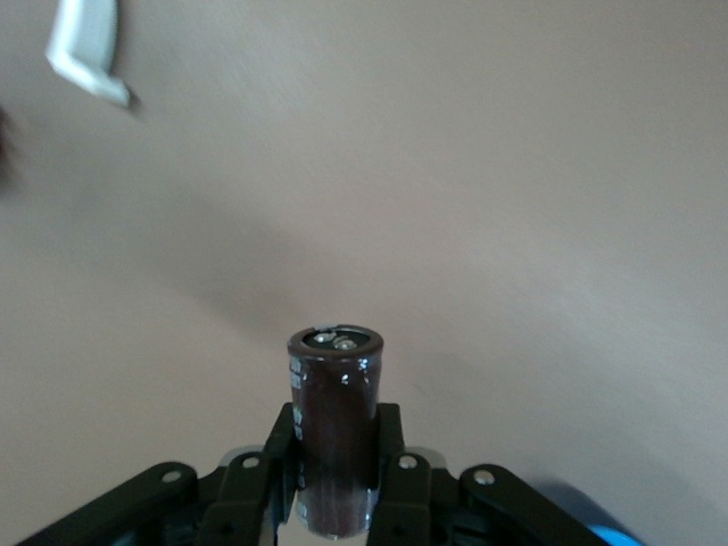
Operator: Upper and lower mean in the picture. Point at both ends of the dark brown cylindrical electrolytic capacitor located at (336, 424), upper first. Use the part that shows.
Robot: (334, 325) and (339, 537)
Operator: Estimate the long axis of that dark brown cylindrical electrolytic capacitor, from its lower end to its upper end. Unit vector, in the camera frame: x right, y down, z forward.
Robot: [-0.01, -0.98, -0.19]
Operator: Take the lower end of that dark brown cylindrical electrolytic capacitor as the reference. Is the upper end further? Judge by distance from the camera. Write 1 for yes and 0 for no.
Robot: 0
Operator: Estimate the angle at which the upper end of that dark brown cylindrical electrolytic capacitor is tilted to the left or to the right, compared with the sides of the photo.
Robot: to the left by 1 deg
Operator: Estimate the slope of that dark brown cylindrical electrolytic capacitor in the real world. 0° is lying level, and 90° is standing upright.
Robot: 2 deg
